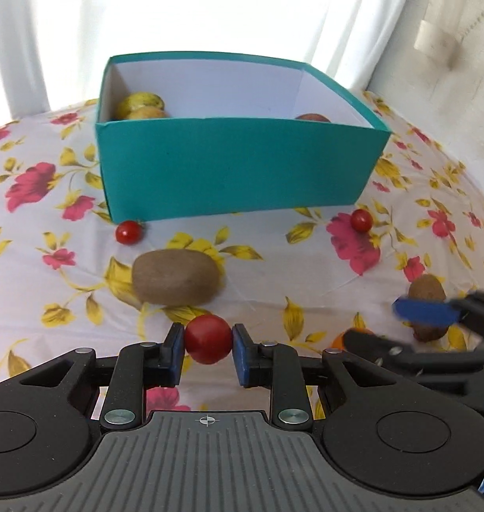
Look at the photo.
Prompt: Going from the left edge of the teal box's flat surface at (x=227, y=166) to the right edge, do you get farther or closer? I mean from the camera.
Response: Farther

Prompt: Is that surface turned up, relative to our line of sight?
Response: Nope

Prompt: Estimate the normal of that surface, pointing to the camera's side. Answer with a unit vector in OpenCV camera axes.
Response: [0.28, 0.81, -0.52]

